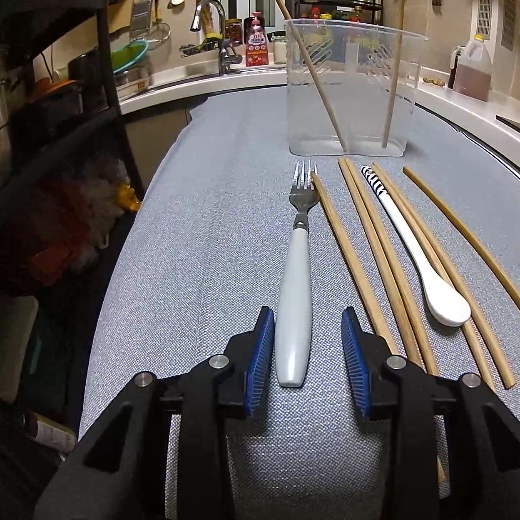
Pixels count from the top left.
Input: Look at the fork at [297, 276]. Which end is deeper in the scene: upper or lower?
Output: Upper.
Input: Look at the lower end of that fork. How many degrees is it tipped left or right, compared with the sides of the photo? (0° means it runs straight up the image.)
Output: Left by 4 deg.
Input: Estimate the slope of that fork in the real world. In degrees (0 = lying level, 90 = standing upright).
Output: 2 deg.
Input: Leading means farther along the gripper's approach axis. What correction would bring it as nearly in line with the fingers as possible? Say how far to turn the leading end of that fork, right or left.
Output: Turn it left by 2 deg.
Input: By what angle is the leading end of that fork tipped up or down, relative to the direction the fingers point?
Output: Up by 27 deg.
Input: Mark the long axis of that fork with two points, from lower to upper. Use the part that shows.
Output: [290, 388] and [305, 163]
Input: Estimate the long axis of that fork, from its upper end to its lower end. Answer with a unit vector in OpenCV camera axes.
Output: x=-0.15, y=0.71, z=-0.69
